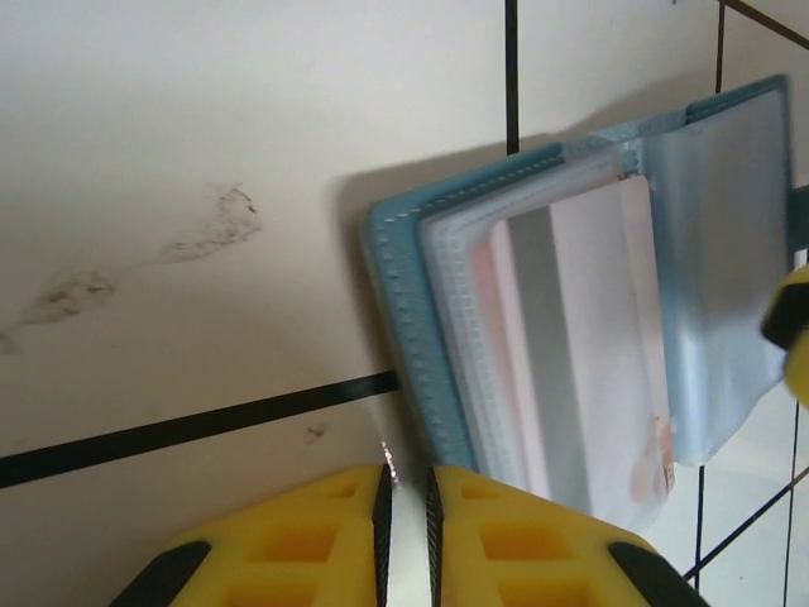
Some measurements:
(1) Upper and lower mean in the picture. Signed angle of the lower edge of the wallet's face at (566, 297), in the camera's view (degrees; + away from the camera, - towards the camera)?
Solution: 5
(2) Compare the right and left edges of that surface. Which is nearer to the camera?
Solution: left
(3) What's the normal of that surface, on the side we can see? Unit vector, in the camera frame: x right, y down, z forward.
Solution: (0.53, 0.06, -0.84)
